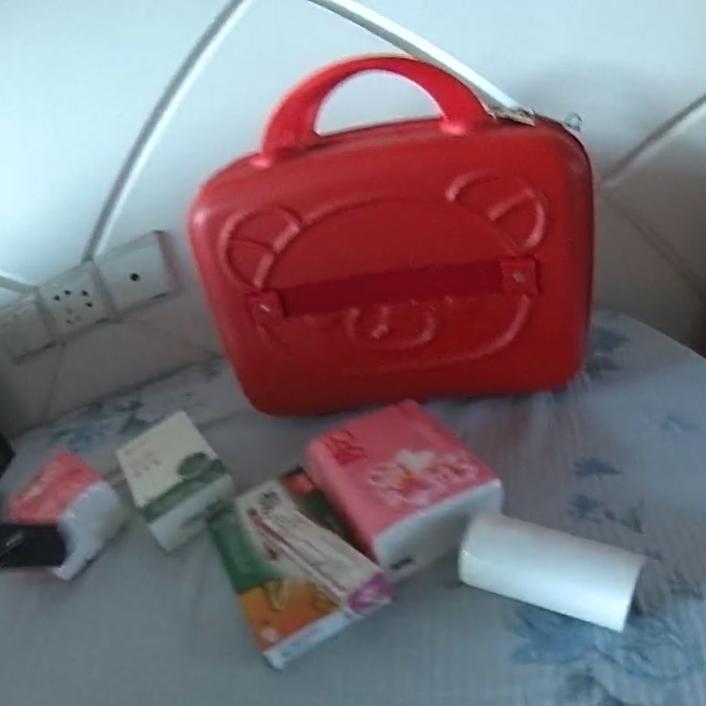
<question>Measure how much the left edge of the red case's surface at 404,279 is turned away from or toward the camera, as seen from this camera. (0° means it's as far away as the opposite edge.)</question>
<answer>6 degrees away.</answer>
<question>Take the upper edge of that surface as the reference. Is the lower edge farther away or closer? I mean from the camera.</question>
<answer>Farther away.</answer>
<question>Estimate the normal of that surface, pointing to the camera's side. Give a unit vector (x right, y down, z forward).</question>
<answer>x=-0.15, y=0.46, z=-0.87</answer>
